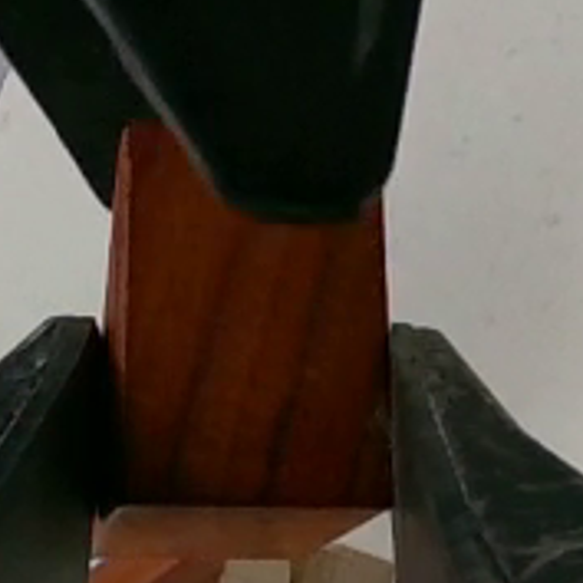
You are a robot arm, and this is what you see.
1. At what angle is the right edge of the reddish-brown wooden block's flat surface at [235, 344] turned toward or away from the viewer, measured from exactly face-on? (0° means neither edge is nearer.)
5 deg away
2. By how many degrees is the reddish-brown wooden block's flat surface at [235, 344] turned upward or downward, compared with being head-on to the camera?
15 deg up
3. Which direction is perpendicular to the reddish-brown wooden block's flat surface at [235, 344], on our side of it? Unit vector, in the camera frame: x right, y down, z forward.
[0.12, -0.30, -0.95]
